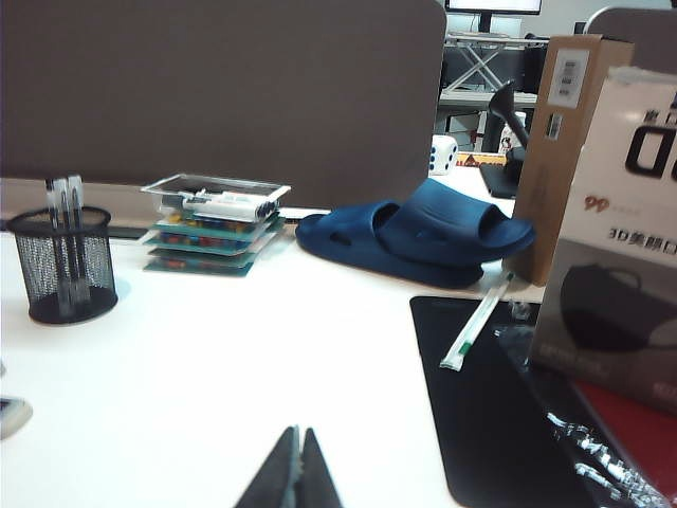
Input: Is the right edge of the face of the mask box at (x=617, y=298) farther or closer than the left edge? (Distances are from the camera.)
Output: closer
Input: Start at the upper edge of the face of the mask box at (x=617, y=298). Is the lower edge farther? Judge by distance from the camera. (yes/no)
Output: yes
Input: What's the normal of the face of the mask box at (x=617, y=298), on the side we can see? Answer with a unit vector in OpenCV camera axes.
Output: [-0.63, 0.26, -0.73]
